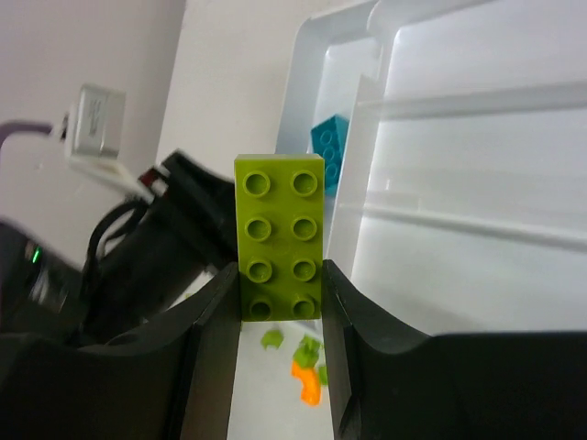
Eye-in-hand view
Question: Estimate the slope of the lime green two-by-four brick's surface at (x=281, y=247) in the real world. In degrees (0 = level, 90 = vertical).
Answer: 55°

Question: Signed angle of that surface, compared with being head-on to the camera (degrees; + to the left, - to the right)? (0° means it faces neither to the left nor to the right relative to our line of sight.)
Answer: -2

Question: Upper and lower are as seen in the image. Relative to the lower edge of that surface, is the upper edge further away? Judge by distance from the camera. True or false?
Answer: False

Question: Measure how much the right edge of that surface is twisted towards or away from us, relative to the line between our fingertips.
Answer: 4° away

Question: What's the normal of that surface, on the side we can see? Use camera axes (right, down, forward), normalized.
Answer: (0.06, 0.27, -0.96)

